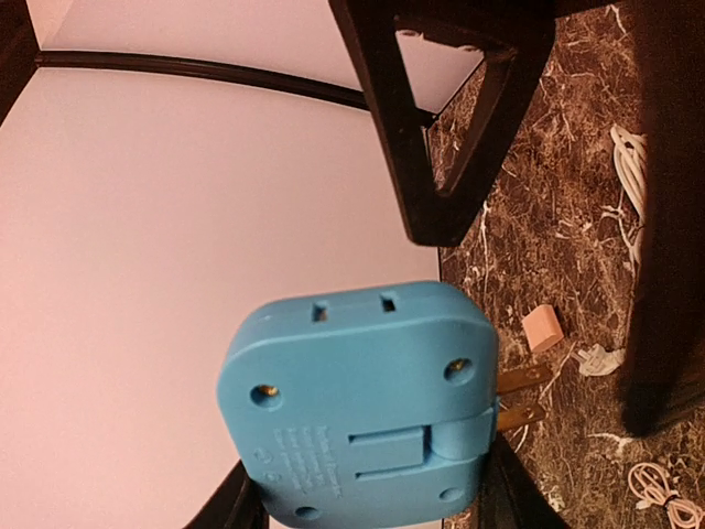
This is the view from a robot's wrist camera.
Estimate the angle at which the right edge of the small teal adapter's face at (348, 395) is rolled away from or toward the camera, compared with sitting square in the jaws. Away from the camera by 3°.
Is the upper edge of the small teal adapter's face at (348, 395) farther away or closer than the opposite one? Closer.
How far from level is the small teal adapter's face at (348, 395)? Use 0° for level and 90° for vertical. 80°.
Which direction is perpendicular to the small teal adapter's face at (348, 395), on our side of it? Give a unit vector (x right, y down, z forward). (0.06, 0.33, -0.94)
